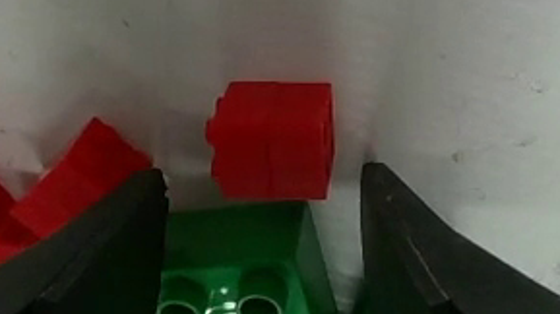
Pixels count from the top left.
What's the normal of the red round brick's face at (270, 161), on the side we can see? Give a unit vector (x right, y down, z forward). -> x=-0.16, y=0.53, z=-0.83
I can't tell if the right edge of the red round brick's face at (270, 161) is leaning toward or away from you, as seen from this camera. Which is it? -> Toward
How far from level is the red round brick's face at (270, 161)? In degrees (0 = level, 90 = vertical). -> 1°
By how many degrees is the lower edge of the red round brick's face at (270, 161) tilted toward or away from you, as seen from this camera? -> Away by 33°
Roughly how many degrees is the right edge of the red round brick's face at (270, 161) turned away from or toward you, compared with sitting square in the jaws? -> Toward by 9°
